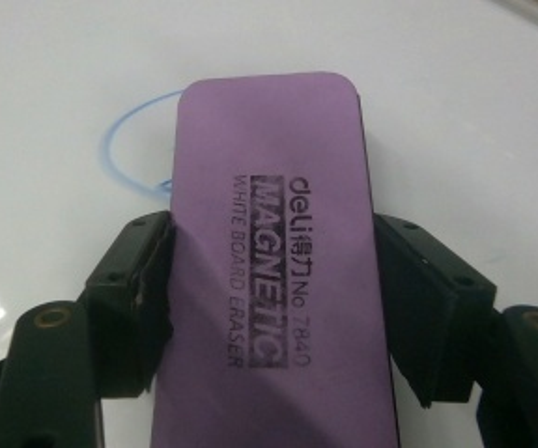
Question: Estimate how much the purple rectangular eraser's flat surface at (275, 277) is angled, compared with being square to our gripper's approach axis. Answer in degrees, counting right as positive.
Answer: -8

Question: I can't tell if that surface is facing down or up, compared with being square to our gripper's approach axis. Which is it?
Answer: Up

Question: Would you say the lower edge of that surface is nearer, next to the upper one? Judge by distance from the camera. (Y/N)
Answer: Y

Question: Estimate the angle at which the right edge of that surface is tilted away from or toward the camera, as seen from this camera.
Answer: 0°

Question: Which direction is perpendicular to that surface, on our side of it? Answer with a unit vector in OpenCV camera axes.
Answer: (-0.01, -0.32, -0.95)

